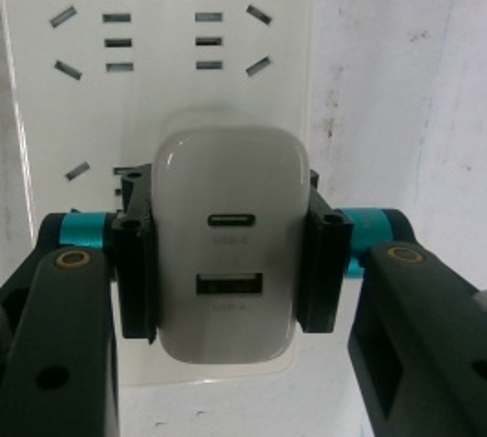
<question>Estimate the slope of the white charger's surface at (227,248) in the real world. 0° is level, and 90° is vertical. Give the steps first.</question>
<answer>Normal (right, down, forward): (0.15, 0.26, -0.95)
Up: (0.23, 0.25, -0.94)
Result: 5 degrees.</answer>
